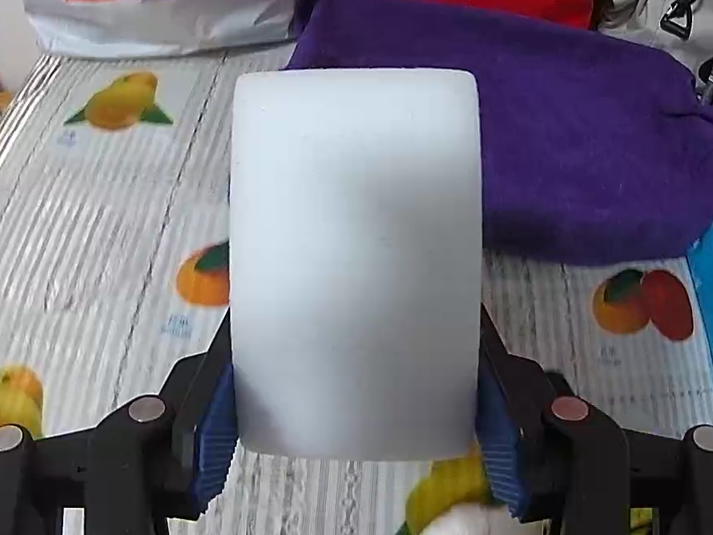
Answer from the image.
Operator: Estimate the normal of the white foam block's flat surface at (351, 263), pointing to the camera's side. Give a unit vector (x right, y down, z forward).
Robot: x=0.01, y=0.06, z=-1.00
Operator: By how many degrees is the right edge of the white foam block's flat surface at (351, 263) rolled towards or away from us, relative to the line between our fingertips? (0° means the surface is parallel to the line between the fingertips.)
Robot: 0°.
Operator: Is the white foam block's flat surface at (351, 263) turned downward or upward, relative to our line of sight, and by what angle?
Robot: Downward by 3°.
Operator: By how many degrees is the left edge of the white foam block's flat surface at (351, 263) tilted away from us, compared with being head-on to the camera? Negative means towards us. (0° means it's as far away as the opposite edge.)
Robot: 0
